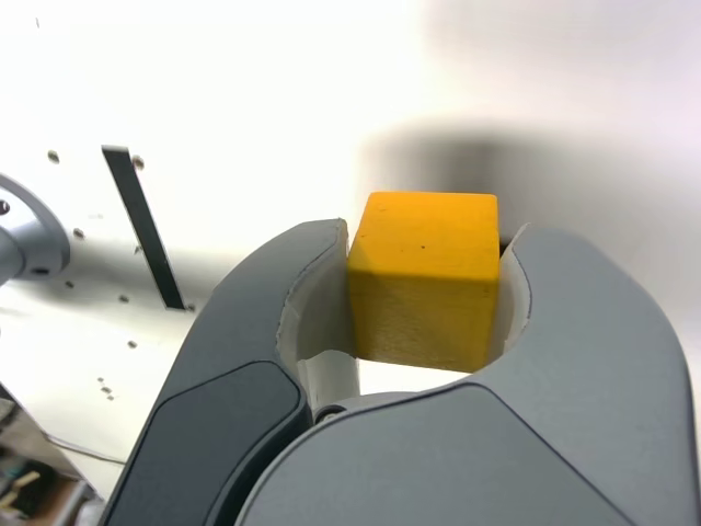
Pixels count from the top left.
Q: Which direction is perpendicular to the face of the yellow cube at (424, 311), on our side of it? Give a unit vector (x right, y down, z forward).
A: x=-0.24, y=0.56, z=-0.79
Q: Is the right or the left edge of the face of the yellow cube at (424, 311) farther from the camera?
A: Left.
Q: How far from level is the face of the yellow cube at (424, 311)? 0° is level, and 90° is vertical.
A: 5°.
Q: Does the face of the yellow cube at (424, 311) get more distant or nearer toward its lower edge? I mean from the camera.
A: More distant.
